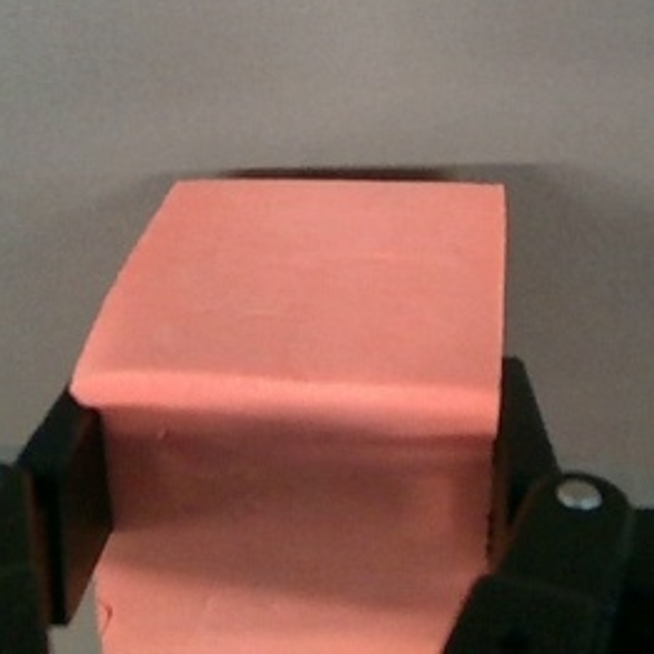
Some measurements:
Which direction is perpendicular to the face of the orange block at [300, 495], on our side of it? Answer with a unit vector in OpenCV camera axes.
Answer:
(-0.12, 0.55, -0.83)
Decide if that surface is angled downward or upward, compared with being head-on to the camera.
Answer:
Down.
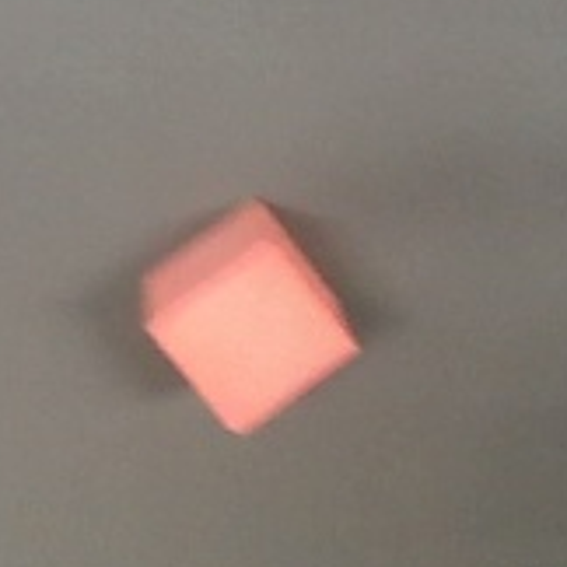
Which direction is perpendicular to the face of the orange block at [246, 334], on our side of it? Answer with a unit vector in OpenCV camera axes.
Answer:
(0.10, 0.33, -0.94)
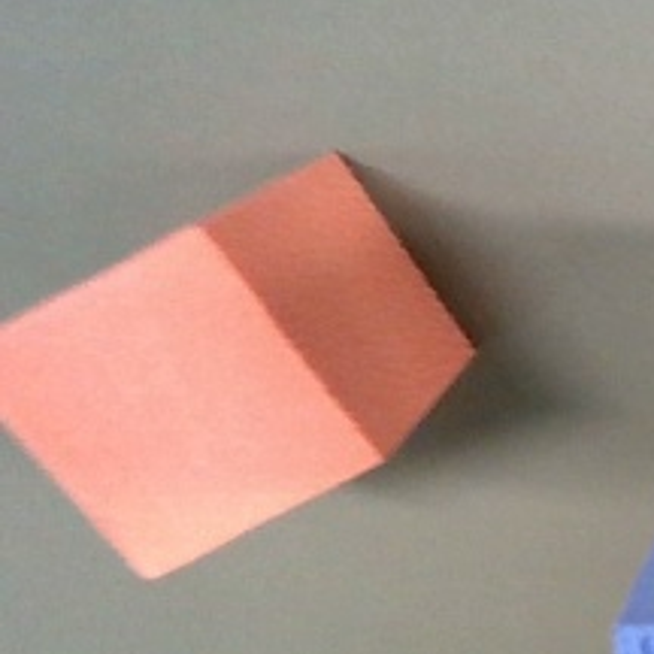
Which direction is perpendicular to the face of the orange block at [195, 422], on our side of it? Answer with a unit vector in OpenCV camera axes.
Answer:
(-0.41, 0.36, -0.84)
